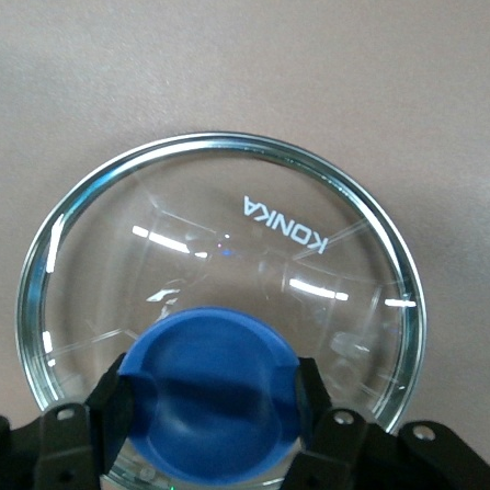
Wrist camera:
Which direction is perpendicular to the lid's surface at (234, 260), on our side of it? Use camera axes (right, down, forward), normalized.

x=-0.08, y=0.18, z=-0.98

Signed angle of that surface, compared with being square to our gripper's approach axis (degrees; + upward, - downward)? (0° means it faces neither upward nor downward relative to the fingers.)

-3

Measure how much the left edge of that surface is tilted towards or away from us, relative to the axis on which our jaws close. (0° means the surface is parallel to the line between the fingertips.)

away by 5°

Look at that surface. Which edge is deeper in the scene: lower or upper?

lower

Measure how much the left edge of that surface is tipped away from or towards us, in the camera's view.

away by 6°

